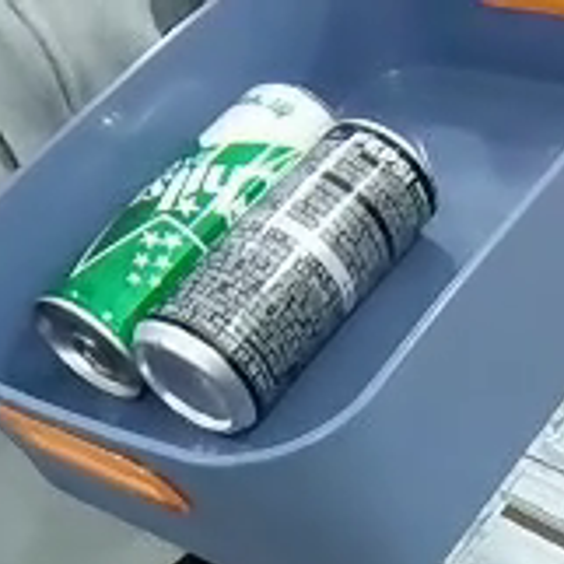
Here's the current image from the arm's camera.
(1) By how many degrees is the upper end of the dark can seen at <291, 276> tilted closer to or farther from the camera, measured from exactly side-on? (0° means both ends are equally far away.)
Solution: Farther by 29°.
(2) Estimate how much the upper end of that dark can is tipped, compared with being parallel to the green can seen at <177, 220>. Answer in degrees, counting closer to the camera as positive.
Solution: -6
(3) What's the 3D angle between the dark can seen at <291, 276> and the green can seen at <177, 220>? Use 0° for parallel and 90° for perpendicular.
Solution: 6°.
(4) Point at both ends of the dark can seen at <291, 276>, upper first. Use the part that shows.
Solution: <415, 148> and <171, 408>
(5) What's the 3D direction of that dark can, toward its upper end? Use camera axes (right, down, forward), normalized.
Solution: x=0.59, y=-0.65, z=0.47
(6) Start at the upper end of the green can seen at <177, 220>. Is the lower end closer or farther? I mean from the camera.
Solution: Closer.
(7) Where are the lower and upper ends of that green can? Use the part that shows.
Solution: <54, 356> and <306, 89>
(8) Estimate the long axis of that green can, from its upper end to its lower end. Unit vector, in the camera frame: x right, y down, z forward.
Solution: x=-0.60, y=0.70, z=-0.38
